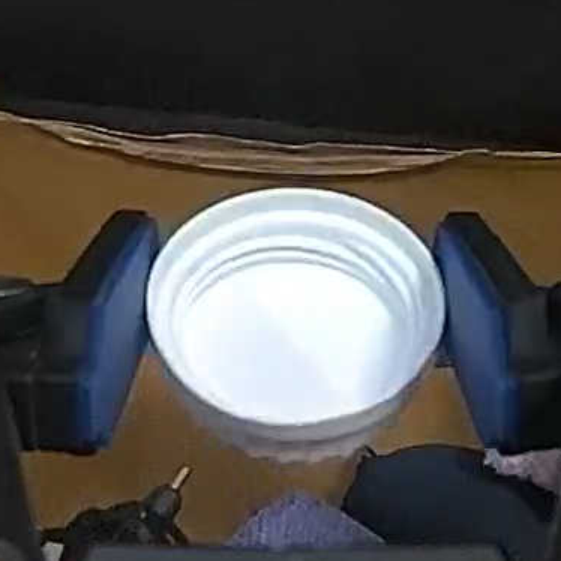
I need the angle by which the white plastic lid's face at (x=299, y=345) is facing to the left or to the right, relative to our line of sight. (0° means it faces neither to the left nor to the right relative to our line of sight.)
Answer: To the right by 3 deg.
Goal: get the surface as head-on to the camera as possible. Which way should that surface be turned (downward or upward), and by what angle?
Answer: Turn it downward by 29 deg.
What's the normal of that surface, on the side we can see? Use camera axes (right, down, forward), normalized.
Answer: x=0.03, y=-0.54, z=-0.84
